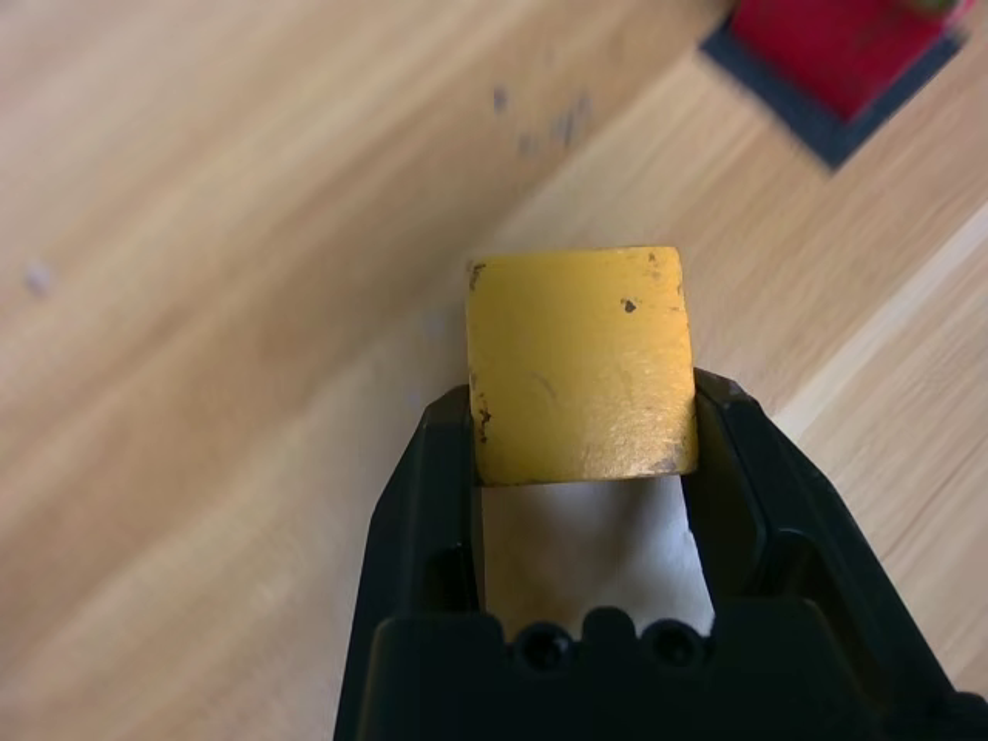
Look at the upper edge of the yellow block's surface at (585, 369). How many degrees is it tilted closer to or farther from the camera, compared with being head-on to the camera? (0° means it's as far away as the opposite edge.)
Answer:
farther from the camera by 7°
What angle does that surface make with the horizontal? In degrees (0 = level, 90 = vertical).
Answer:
4°
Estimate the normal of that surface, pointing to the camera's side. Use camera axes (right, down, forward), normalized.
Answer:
x=-0.07, y=-0.13, z=-0.99
